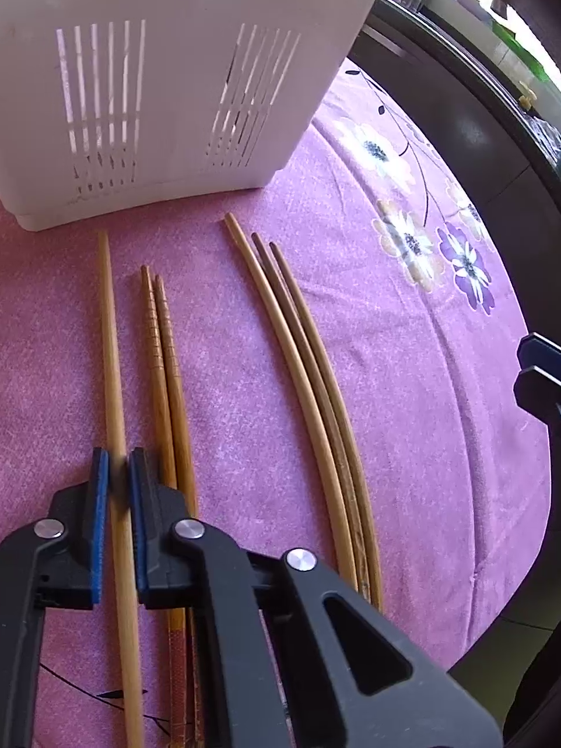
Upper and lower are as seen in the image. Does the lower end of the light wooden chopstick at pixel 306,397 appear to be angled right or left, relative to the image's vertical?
Right.
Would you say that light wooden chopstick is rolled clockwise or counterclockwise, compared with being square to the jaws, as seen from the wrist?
Counterclockwise.
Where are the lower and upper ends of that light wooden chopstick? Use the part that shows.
349,591 and 227,213
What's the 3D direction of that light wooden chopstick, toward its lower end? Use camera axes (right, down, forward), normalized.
(0.34, 0.94, -0.06)
